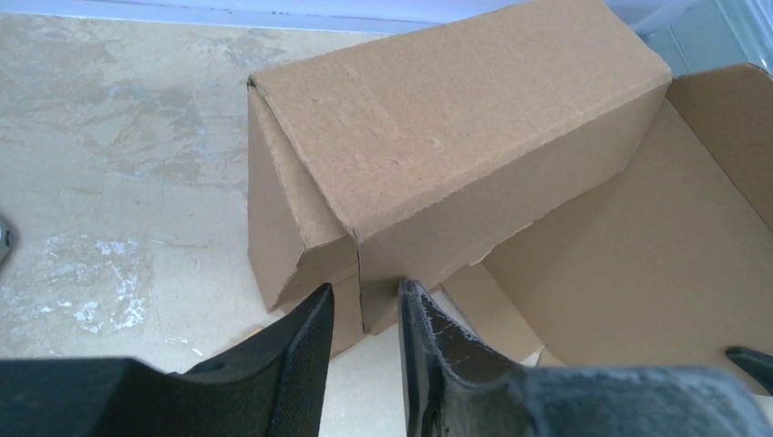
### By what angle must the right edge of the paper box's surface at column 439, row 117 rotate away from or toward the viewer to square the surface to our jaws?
Turn it 10 deg toward the viewer.

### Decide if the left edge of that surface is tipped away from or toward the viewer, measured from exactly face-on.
Toward the viewer.

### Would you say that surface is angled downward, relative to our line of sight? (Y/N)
N

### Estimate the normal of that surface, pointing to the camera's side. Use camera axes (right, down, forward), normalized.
[0.17, -0.43, -0.89]

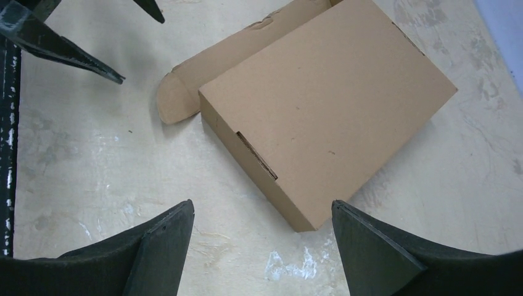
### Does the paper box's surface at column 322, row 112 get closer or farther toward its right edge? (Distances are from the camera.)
Farther.

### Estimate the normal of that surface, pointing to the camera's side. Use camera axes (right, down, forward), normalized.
[0.15, -0.31, -0.94]

